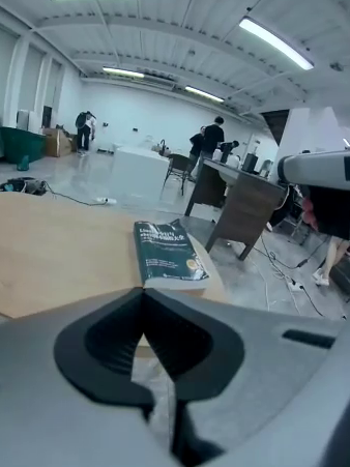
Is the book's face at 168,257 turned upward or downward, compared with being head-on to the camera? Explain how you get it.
Normal (right, down, forward): (0.32, -0.80, -0.50)
Result: up
